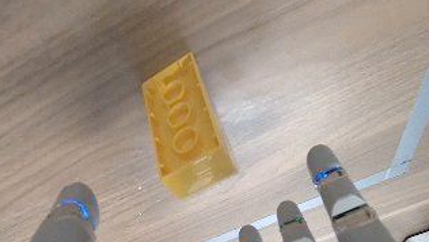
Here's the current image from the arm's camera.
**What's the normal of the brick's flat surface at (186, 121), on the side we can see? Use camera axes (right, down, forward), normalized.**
(-0.35, -0.61, -0.71)

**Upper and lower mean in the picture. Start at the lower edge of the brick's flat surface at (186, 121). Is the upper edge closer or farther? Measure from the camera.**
farther

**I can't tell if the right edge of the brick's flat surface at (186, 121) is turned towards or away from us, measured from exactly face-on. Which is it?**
towards

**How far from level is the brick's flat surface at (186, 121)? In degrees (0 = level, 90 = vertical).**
89 deg

